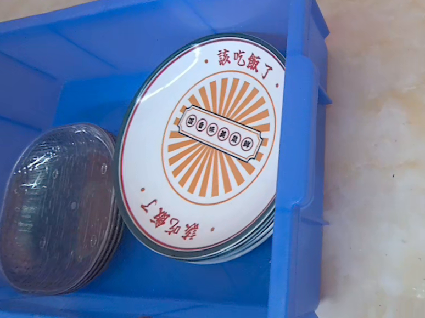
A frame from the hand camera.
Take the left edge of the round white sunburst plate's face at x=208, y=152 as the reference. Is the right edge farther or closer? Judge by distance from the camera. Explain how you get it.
Normal (right, down, forward): (-0.56, -0.27, -0.78)
Result: Closer
